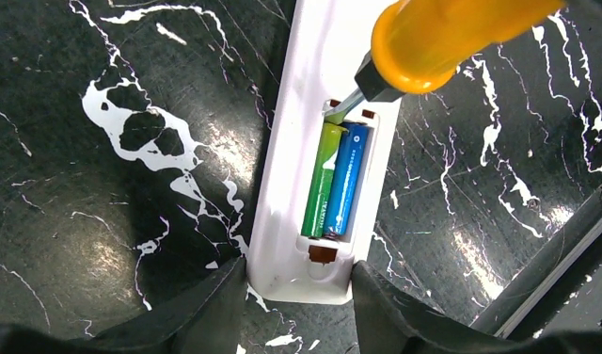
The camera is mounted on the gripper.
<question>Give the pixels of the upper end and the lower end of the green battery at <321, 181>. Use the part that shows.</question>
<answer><333, 123> and <309, 237></answer>
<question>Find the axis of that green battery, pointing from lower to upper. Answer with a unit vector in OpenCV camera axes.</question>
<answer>[0.20, -0.98, -0.06]</answer>
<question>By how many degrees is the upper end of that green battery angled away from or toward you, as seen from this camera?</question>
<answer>4 deg toward</answer>
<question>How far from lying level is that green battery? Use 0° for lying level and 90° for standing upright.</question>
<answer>3 deg</answer>
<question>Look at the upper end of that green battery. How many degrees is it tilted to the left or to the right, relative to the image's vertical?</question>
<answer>12 deg right</answer>
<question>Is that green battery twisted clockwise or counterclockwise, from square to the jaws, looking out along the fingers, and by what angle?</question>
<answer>14 deg CW</answer>
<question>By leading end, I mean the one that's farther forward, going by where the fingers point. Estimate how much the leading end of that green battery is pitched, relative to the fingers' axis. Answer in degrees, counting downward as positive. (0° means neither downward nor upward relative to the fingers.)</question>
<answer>-51</answer>
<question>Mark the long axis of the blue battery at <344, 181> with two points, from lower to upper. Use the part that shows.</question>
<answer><331, 237> and <358, 123></answer>
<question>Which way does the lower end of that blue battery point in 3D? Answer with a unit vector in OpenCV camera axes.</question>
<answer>[-0.22, 0.98, 0.02]</answer>
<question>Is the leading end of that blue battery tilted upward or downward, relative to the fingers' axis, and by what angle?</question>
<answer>48 deg up</answer>
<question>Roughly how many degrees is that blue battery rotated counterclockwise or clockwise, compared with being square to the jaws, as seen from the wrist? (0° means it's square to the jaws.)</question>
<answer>16 deg CW</answer>
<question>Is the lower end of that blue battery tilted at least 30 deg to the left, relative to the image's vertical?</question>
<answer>no</answer>
